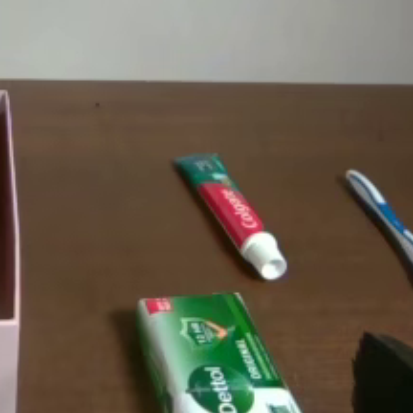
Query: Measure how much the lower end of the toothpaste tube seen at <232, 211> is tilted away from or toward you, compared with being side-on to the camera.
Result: toward me by 51 degrees
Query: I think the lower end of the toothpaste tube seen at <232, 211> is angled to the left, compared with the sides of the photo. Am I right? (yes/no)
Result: no
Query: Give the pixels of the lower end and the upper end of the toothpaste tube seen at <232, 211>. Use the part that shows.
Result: <278, 277> and <189, 149>
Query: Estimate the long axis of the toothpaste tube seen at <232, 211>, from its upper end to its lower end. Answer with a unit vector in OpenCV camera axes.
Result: [0.32, 0.53, -0.79]
